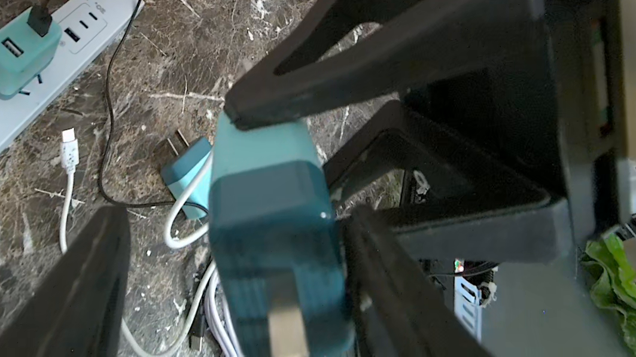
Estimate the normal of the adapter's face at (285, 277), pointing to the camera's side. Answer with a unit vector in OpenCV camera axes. (0.15, 0.62, -0.77)
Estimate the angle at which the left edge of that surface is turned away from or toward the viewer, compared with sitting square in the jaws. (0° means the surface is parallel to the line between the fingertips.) 2° away
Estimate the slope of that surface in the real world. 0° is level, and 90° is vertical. 61°
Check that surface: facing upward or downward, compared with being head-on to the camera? Down
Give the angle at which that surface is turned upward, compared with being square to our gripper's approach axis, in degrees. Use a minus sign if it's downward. 11
